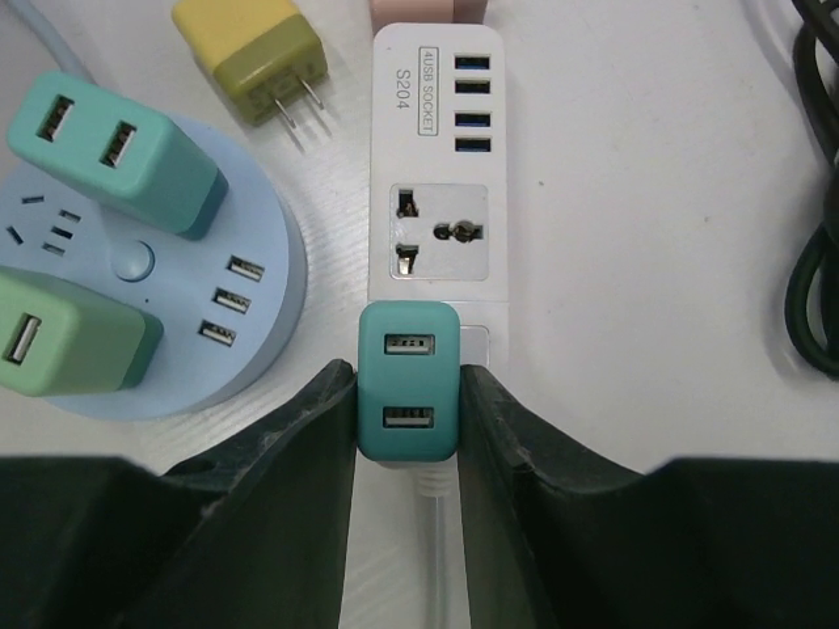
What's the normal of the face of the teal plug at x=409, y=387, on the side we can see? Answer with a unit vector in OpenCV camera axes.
(0.05, -0.07, -1.00)
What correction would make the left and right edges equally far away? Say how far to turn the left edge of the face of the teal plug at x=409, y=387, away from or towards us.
turn it away from us by 2°
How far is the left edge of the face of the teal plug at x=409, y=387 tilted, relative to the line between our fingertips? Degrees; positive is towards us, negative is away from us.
2
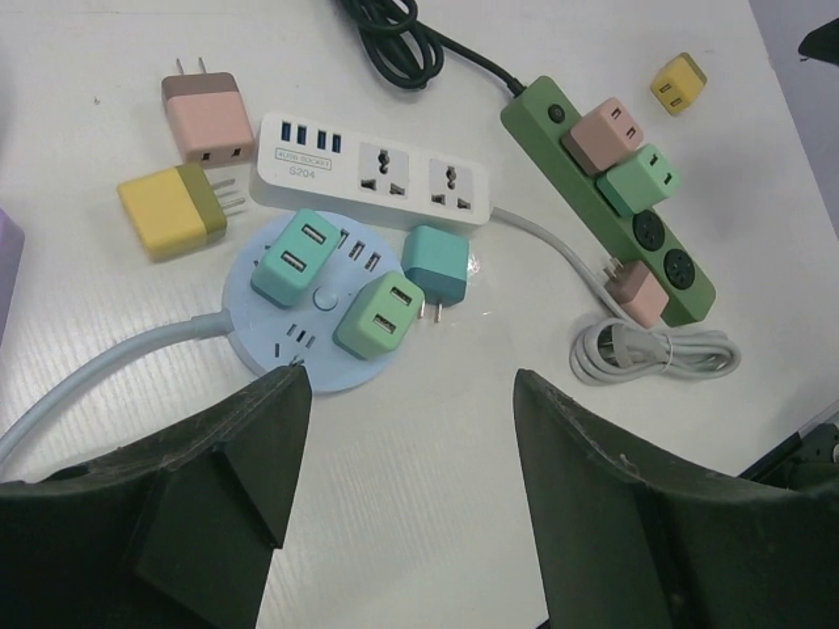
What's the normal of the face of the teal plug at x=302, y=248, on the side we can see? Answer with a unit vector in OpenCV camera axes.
(0.40, -0.20, -0.89)
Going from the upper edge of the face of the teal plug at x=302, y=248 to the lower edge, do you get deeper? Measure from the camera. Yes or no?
no
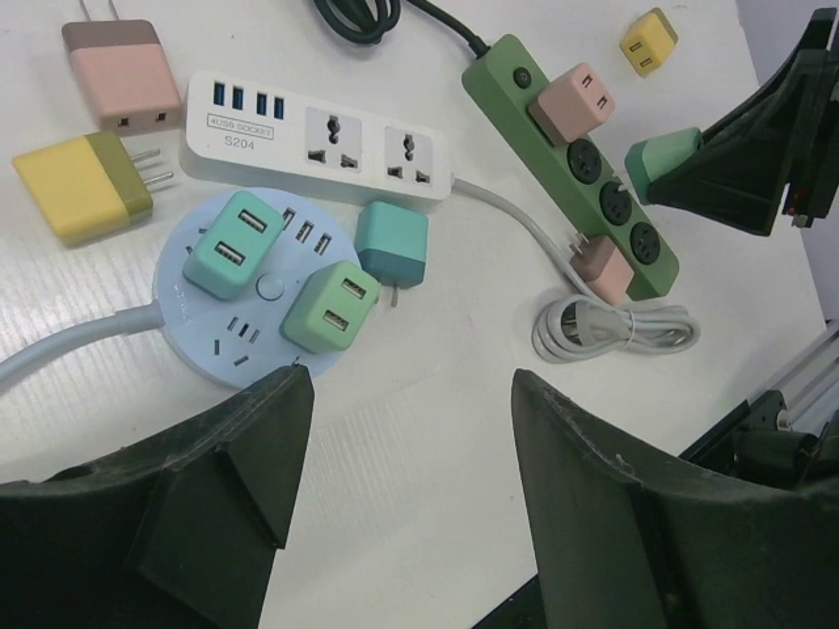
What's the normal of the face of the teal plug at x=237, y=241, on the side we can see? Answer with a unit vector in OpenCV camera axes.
(0.48, -0.12, -0.87)
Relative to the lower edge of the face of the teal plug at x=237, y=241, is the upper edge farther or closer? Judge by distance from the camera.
farther
